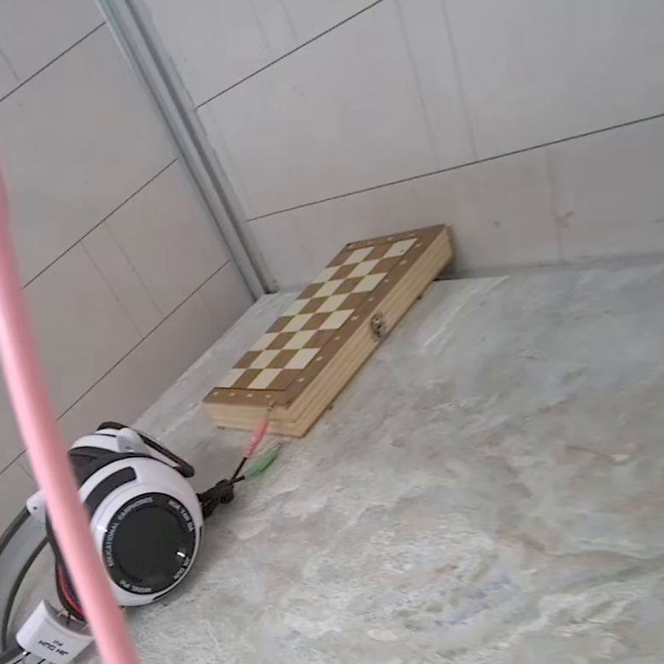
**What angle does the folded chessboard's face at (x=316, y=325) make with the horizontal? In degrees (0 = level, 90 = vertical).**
1 degree

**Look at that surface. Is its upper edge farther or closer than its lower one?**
farther

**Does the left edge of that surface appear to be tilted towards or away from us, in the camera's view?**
away

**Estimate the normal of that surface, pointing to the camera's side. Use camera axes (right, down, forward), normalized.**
[-0.40, -0.82, -0.41]

